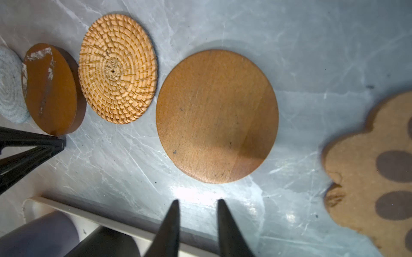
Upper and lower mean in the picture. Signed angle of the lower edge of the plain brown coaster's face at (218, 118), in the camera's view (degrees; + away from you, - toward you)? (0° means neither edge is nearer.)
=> 8
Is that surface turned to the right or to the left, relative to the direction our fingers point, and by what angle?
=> 17 deg left
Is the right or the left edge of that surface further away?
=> left
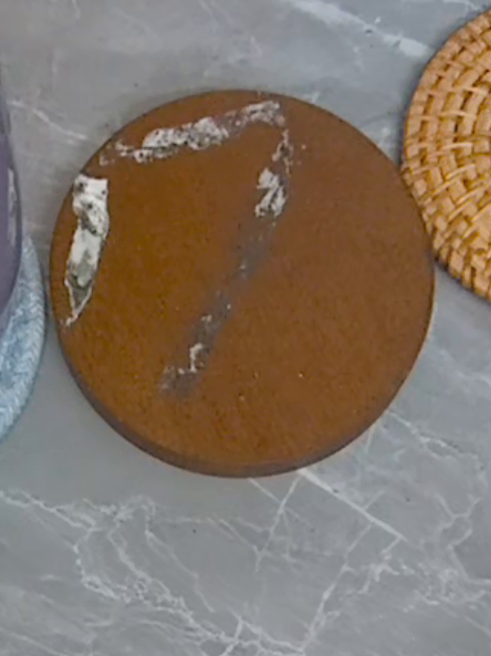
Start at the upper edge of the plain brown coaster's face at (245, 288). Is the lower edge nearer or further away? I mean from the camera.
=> nearer
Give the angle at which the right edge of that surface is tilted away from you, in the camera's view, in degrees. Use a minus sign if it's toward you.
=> 6
